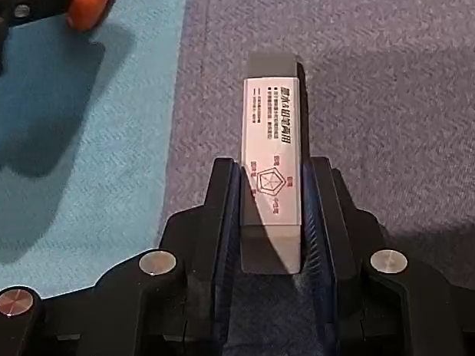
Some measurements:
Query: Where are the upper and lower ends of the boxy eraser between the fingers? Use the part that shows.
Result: <272, 54> and <270, 274>
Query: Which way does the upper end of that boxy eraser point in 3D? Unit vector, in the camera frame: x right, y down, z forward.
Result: (0.04, -0.96, 0.29)
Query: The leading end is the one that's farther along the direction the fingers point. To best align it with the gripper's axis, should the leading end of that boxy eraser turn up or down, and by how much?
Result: Turn it 43 deg down.
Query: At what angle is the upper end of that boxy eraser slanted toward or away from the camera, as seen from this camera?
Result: 20 deg away.
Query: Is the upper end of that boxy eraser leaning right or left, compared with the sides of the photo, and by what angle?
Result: 1 deg right.
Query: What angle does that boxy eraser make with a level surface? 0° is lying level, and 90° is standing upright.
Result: 1 deg.
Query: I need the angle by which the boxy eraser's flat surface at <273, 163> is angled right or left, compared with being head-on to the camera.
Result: 5 deg left.
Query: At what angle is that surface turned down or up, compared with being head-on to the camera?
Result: 20 deg up.
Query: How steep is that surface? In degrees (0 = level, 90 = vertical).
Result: 10 deg.
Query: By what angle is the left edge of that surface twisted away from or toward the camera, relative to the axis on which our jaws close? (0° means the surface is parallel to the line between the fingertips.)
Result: 5 deg away.
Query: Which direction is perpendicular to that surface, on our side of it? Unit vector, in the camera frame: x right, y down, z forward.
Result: (-0.15, -0.30, -0.94)
